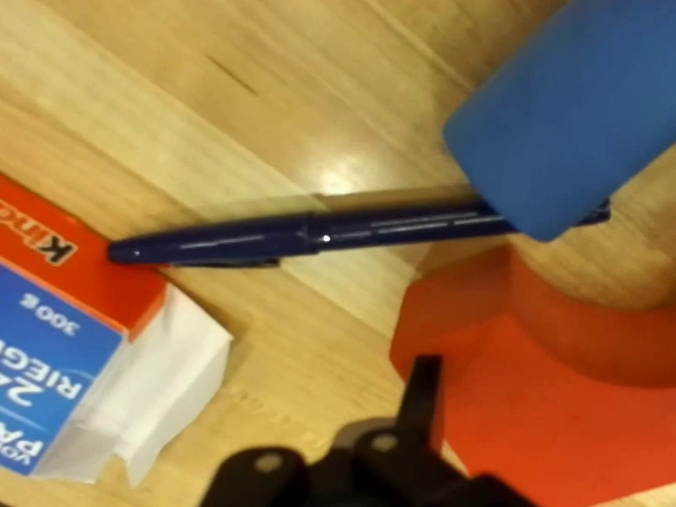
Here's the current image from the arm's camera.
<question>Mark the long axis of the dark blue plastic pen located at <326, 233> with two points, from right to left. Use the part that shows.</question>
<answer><513, 214> and <109, 256></answer>
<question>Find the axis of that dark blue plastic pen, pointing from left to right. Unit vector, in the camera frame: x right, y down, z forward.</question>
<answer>(0.95, -0.11, -0.30)</answer>
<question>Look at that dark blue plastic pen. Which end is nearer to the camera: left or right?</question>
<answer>Right.</answer>
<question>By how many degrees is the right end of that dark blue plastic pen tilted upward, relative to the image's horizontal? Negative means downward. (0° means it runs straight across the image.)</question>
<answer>6</answer>
